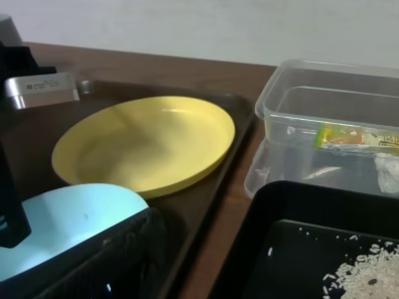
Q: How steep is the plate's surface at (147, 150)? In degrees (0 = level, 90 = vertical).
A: 2°
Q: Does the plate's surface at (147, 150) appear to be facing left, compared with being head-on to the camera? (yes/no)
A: yes
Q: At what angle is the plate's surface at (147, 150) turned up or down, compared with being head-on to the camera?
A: up by 53°
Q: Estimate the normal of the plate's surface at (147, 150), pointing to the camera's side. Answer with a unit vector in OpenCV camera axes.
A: [-0.14, -0.78, -0.61]
